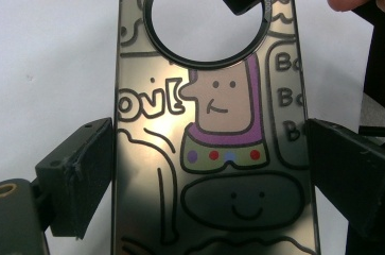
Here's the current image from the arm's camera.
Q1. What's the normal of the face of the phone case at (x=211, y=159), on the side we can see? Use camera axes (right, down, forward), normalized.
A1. (0.02, -0.14, -0.99)

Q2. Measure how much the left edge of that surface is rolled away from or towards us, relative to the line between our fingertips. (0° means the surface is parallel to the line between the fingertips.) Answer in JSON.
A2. {"direction": "away", "degrees": 1}

